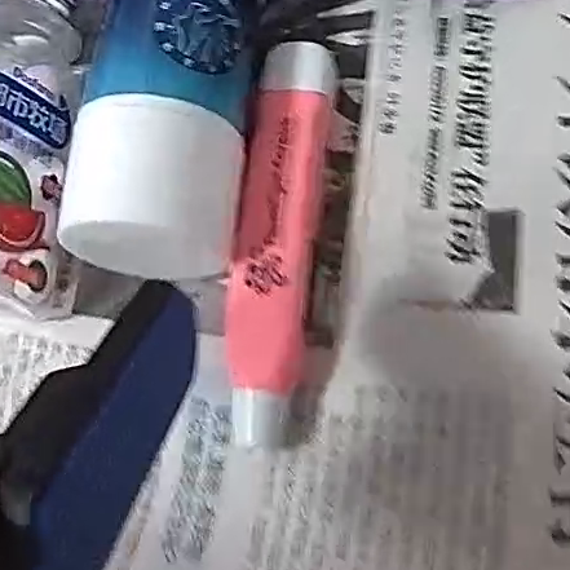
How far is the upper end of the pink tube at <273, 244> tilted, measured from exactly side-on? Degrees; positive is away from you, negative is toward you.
18

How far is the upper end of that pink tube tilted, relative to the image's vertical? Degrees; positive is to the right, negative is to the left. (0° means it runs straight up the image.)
6

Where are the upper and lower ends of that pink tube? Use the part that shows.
<300, 41> and <254, 447>

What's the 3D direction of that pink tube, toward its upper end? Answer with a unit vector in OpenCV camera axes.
x=0.11, y=-0.96, z=0.24

